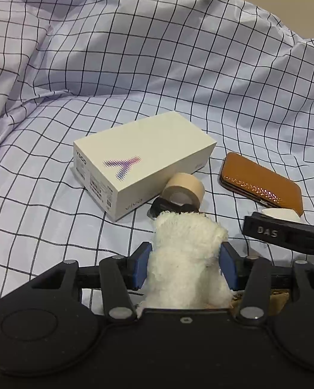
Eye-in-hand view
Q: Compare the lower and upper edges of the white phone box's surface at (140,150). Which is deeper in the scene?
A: upper
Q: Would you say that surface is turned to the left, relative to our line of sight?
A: no
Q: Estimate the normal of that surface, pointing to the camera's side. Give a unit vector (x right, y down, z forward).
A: (0.23, -0.63, -0.74)
